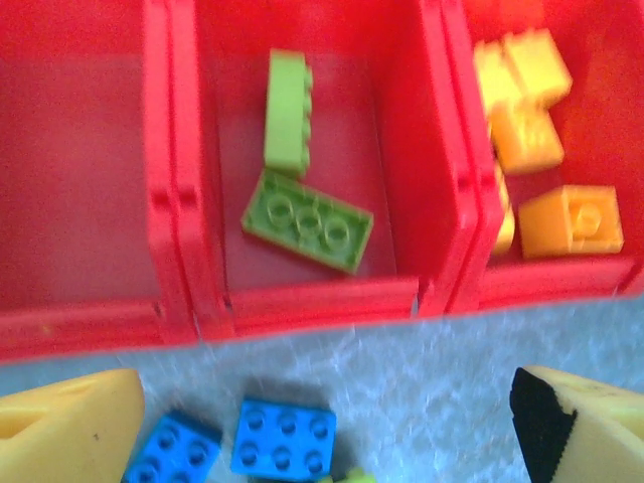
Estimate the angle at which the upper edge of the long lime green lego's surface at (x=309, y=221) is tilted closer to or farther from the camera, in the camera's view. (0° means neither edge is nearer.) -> 8 degrees farther
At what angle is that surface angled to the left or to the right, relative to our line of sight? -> 4 degrees right
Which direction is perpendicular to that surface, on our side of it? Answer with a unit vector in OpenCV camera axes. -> [0.10, -0.08, -0.99]
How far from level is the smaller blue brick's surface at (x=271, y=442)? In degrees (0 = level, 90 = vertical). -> 2 degrees
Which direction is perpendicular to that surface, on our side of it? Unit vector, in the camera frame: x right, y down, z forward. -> [0.15, -0.20, -0.97]
